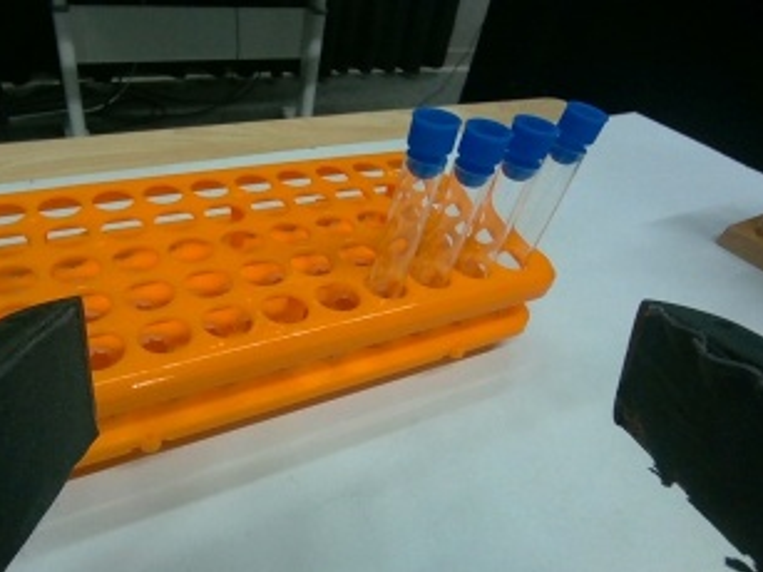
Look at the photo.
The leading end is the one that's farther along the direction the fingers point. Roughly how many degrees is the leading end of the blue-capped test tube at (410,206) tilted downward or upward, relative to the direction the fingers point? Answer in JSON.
{"direction": "down", "degrees": 62}
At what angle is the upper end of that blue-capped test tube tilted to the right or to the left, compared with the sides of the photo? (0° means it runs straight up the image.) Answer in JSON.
{"direction": "right", "degrees": 18}
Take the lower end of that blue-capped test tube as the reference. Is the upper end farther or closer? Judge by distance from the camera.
closer
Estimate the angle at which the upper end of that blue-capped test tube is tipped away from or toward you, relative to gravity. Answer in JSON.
{"direction": "toward", "degrees": 4}
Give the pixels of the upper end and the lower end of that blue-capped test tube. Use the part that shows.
(440,110) and (382,296)
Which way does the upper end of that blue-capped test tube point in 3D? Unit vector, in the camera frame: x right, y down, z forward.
[0.22, -0.71, -0.67]
